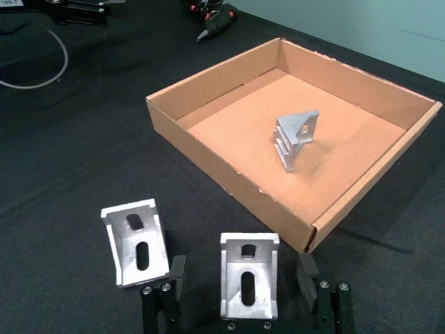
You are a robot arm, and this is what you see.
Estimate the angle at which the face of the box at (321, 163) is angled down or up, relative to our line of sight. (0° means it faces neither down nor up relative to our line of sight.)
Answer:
Up by 44°.
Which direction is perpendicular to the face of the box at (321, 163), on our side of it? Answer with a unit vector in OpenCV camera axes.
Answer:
x=0.00, y=-0.66, z=-0.75
